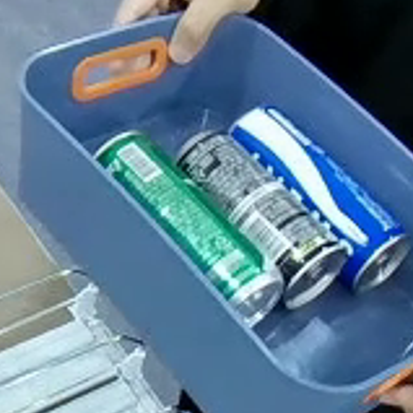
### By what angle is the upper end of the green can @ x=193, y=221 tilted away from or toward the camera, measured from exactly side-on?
24 degrees away from the camera

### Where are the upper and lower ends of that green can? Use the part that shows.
x=111, y=137 and x=272, y=307

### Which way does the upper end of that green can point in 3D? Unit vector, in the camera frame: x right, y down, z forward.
x=-0.63, y=-0.66, z=0.40

